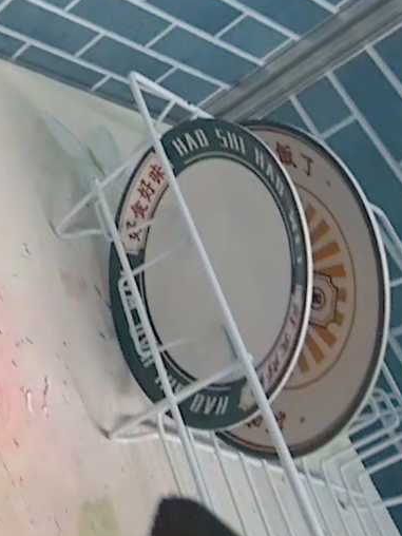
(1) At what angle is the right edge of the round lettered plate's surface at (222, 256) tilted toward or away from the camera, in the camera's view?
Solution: Toward the camera by 49°
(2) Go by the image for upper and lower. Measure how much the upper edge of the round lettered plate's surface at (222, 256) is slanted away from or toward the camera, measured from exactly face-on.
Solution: Away from the camera by 5°
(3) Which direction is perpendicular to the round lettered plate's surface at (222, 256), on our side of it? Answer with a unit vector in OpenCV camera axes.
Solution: [-0.76, -0.05, -0.65]
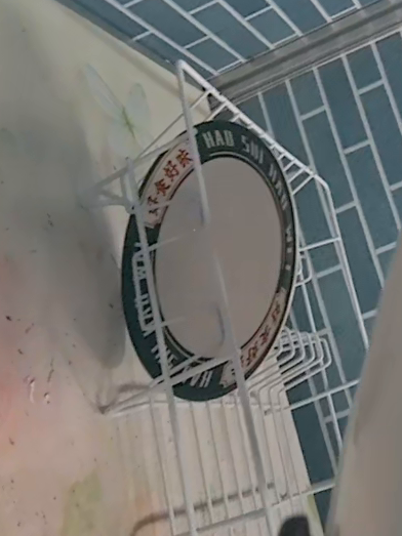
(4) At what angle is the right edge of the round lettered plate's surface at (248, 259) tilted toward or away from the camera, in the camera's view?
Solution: Toward the camera by 44°
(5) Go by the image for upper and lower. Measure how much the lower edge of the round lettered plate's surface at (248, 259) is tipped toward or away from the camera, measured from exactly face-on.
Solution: Toward the camera by 7°
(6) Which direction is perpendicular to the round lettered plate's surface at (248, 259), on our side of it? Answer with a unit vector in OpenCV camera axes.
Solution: [-0.74, -0.09, -0.67]
